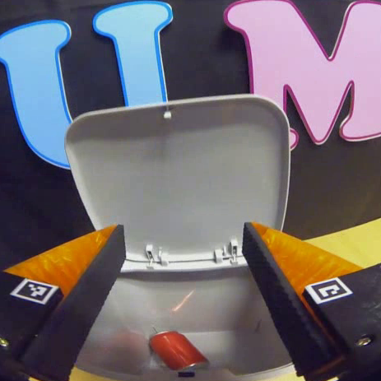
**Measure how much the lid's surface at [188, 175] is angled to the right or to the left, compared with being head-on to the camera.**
3 degrees to the right

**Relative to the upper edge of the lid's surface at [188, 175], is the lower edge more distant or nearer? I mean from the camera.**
More distant

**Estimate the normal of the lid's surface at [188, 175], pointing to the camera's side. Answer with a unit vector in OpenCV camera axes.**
[0.05, 0.56, -0.83]

